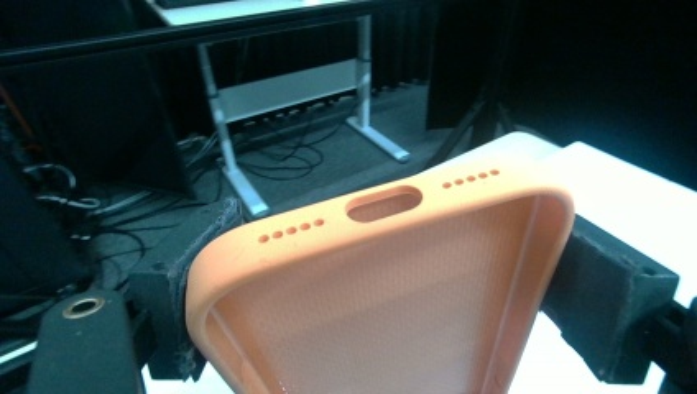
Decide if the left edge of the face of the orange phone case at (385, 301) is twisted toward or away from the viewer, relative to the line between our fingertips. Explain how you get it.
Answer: Normal (right, down, forward): [0.22, 0.57, -0.79]
Line between the fingertips: [1.00, 0.00, 0.00]
Result: Toward.
